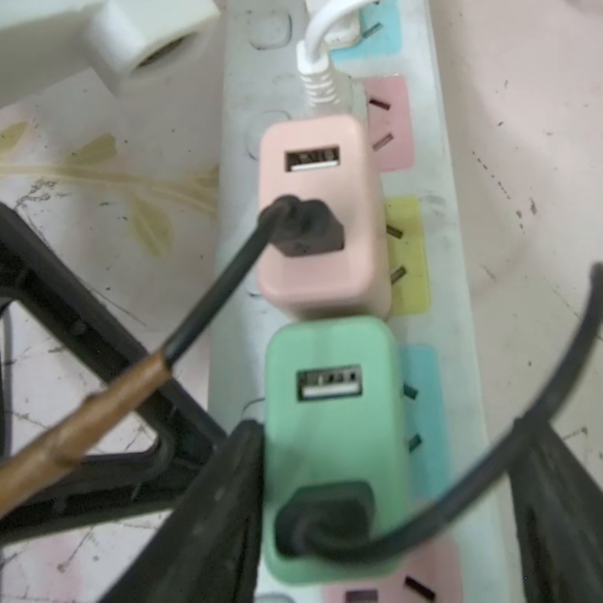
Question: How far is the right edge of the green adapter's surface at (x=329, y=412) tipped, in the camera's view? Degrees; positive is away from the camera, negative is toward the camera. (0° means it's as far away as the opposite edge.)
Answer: -7

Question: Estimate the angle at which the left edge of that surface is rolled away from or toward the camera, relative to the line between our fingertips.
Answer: 0 degrees

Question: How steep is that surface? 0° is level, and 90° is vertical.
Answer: 4 degrees

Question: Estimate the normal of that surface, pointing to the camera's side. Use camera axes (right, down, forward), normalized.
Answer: x=-0.17, y=-0.15, z=-0.97

